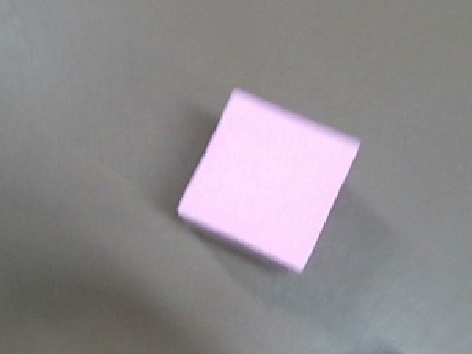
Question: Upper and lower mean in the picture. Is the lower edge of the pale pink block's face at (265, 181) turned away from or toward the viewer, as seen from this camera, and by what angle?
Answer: 10 degrees toward the viewer.

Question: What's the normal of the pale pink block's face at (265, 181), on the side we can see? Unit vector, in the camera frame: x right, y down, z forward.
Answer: (0.00, -0.18, -0.98)

